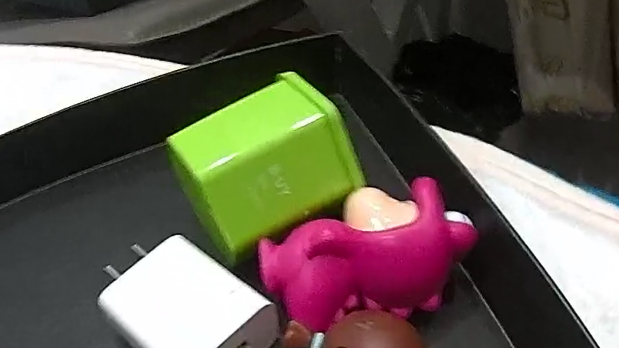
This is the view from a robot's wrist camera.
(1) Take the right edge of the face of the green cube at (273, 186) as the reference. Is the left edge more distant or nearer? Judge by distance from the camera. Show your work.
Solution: Normal (right, down, forward): x=0.33, y=0.17, z=-0.93
Result: nearer
